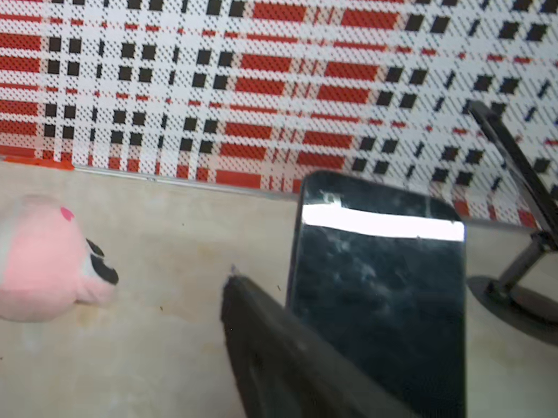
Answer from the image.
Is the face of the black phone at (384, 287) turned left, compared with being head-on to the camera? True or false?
false

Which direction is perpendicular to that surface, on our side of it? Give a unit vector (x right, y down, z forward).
x=0.29, y=-0.14, z=-0.95

